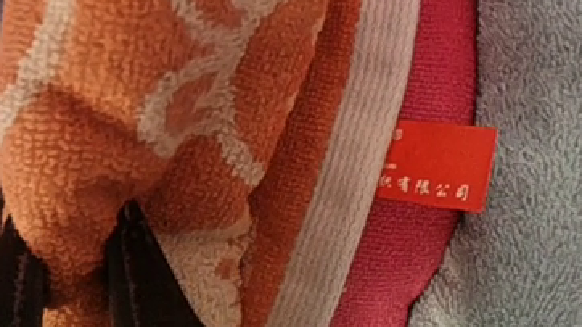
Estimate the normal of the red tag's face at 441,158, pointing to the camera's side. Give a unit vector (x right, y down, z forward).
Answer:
(-0.42, -0.05, -0.91)
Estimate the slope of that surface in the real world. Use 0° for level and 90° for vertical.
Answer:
18 deg
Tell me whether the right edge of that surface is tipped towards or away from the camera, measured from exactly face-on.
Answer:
towards
